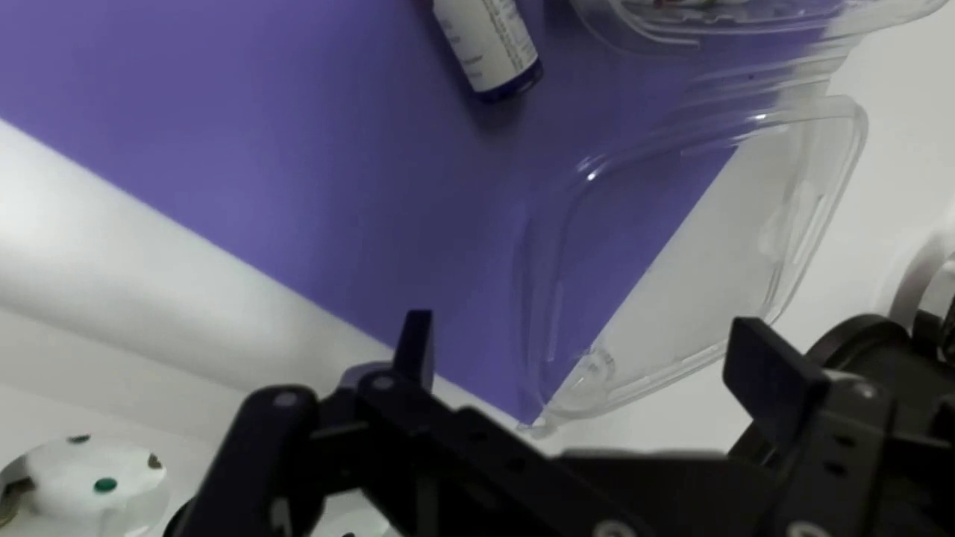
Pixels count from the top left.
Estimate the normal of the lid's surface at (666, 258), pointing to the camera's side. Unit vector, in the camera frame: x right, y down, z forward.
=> x=0.45, y=0.32, z=-0.84
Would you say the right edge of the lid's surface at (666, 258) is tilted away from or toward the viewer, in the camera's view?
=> Away.
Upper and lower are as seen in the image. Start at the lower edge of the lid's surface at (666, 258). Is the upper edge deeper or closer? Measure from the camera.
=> Closer.
